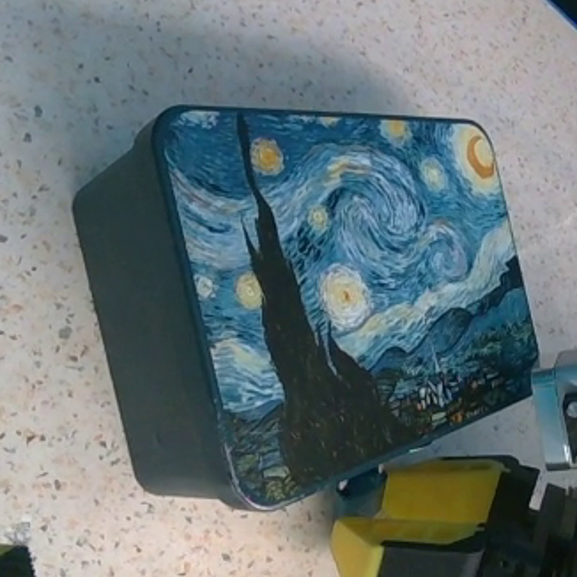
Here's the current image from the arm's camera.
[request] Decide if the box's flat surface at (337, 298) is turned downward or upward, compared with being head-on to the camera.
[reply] Upward
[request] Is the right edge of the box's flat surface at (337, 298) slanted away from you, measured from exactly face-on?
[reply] Yes
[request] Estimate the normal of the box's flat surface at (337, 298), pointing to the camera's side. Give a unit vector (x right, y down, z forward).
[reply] (0.60, -0.19, -0.78)
